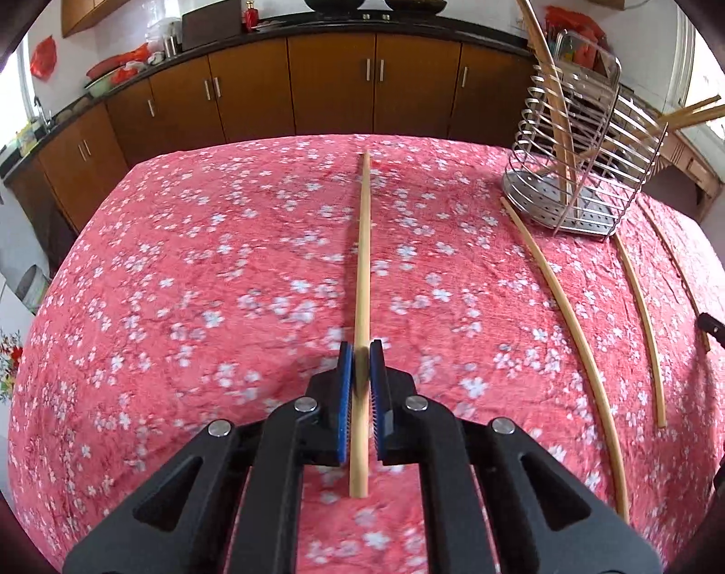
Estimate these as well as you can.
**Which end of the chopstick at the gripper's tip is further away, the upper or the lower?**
the upper end

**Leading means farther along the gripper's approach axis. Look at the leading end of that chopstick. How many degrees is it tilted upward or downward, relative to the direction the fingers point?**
37 degrees upward

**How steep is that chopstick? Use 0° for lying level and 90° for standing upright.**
1 degree

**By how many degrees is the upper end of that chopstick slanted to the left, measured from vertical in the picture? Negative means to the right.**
-1

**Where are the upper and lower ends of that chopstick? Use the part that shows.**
<366, 151> and <358, 498>

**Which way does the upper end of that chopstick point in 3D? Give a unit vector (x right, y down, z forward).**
(0.02, -0.81, 0.59)

